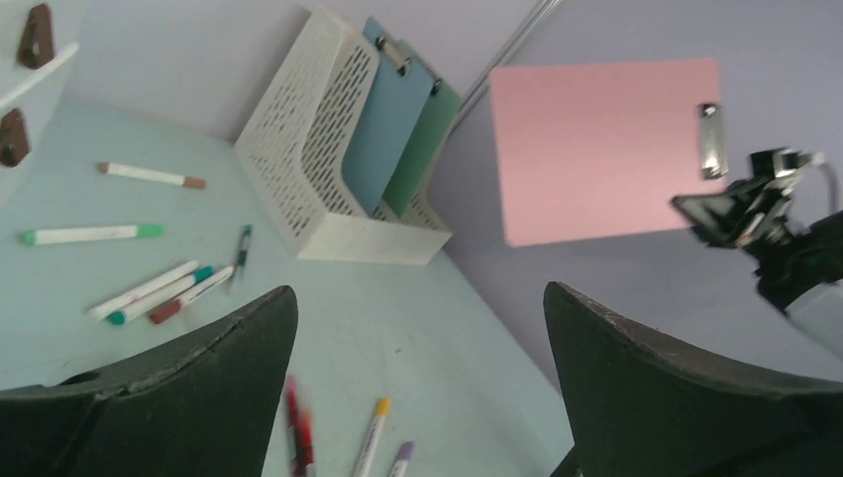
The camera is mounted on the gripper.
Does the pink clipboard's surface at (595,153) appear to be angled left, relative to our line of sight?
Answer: no
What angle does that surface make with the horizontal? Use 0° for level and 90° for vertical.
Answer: 64°
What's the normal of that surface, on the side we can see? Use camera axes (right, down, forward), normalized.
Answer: x=0.10, y=-0.02, z=-0.99
